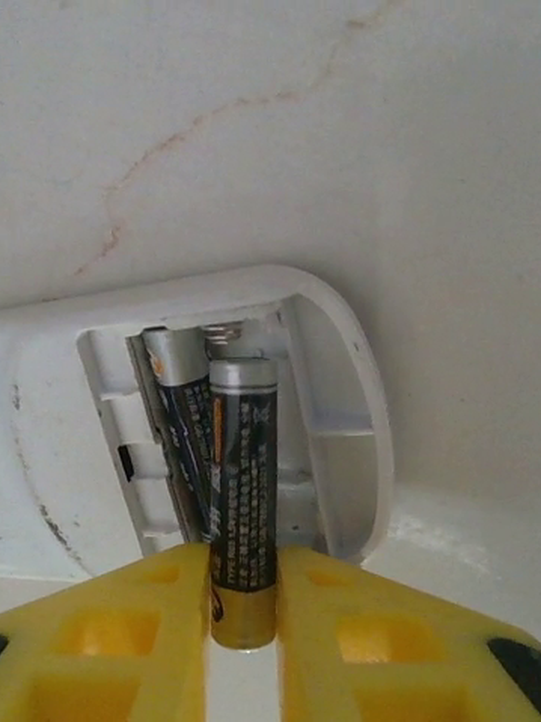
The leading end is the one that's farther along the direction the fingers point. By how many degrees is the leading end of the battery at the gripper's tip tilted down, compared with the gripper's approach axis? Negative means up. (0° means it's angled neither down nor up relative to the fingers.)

-71

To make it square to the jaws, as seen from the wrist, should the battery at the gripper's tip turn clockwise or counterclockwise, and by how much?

turn it counterclockwise by 1 degree

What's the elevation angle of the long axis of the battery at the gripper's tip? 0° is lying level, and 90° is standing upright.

12 degrees

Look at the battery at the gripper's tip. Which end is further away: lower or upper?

lower

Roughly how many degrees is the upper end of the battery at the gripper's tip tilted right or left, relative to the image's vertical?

right by 1 degree

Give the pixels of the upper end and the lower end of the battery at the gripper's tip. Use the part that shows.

247,359 and 242,648

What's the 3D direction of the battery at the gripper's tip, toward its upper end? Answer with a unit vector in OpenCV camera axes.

[0.02, -0.99, -0.14]

